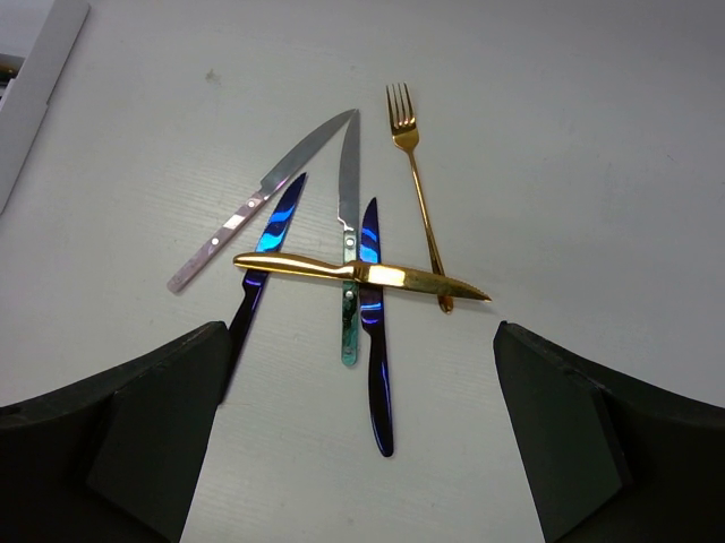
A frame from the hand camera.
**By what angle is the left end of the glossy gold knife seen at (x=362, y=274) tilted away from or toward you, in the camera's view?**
away by 8 degrees

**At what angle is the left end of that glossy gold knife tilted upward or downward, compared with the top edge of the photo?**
up by 8 degrees

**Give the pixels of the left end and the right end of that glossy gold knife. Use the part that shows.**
(x=234, y=256) and (x=492, y=291)

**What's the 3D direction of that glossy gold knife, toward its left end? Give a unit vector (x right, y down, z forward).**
[-0.98, -0.13, 0.13]

